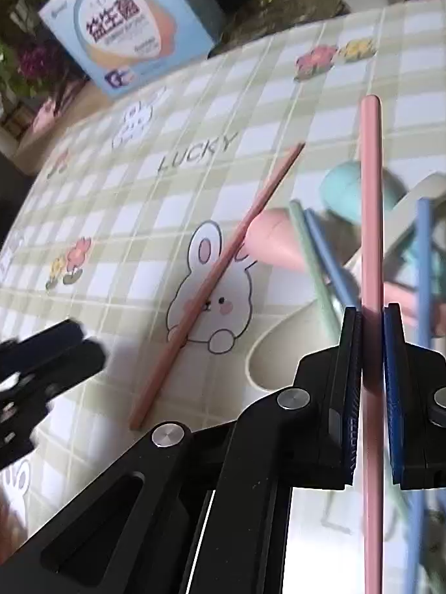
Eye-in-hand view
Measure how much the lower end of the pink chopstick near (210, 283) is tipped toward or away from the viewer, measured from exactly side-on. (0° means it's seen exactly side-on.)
6° toward
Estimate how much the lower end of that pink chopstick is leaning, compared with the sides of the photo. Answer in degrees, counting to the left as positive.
30
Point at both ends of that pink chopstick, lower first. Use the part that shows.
(132, 429) and (301, 141)
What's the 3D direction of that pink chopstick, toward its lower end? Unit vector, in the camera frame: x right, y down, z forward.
(-0.51, 0.86, -0.07)
